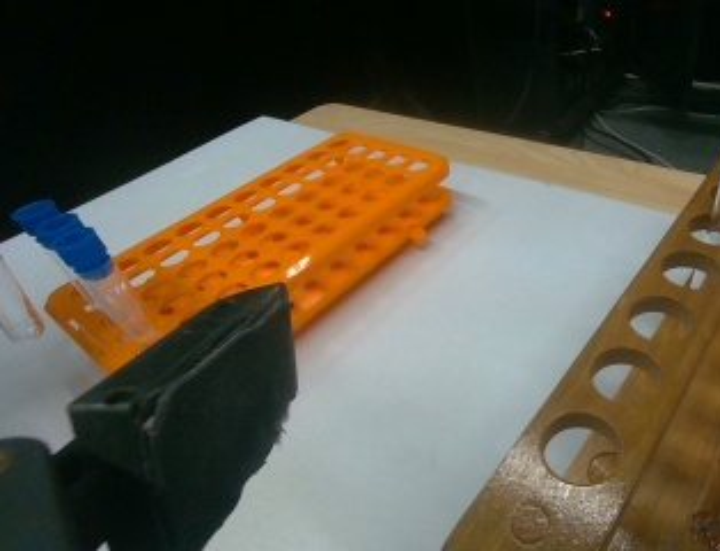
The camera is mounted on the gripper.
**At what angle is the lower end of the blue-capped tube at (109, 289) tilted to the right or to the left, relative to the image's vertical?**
right by 36 degrees

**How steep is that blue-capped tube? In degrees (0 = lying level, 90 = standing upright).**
82 degrees

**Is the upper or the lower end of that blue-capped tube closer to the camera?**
upper

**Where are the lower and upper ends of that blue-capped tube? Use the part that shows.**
(147, 343) and (67, 231)

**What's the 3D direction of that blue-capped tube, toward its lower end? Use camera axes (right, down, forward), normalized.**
(0.15, 0.72, 0.67)

